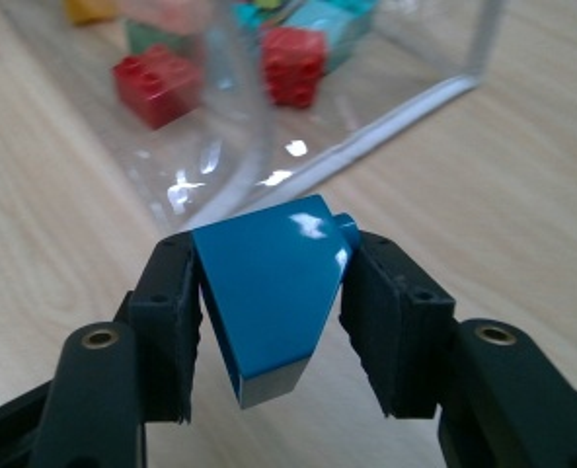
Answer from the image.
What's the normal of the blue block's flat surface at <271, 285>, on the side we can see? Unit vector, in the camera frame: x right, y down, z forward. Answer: [0.10, -0.51, -0.85]
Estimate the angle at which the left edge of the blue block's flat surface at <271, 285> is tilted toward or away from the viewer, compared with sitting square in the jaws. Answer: 1 deg away
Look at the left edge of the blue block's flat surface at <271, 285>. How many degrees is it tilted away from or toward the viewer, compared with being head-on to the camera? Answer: 4 deg toward
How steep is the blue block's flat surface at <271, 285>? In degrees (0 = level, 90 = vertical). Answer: 4 deg
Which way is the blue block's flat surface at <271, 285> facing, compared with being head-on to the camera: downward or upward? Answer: up
